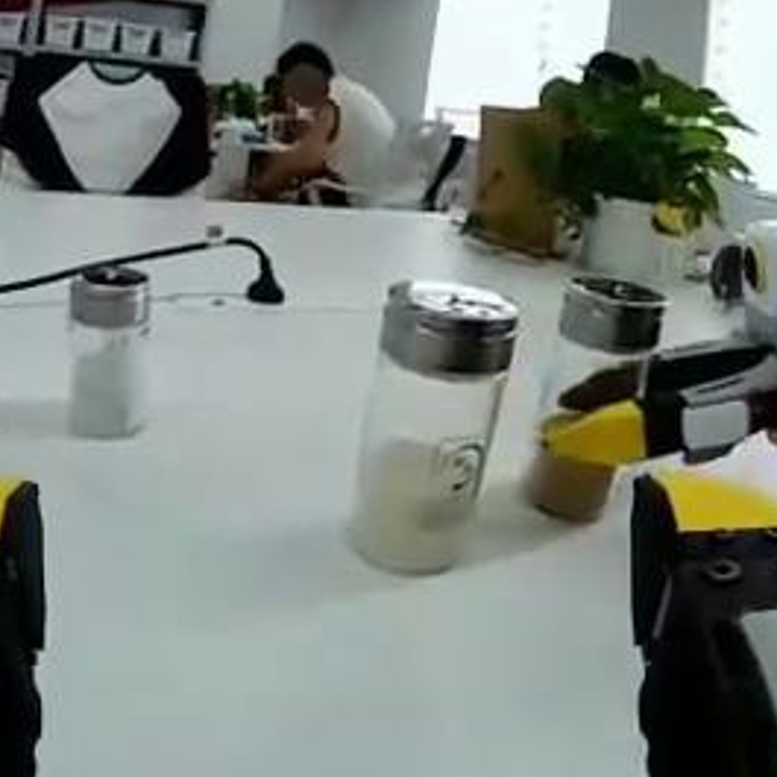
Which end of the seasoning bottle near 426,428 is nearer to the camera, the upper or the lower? upper
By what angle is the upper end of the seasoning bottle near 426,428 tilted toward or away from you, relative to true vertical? away by 1°
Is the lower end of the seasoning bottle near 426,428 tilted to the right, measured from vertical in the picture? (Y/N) N
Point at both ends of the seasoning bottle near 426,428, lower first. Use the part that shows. 389,570 and 459,284
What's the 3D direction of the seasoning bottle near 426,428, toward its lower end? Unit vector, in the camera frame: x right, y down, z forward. [-0.18, 0.90, 0.40]
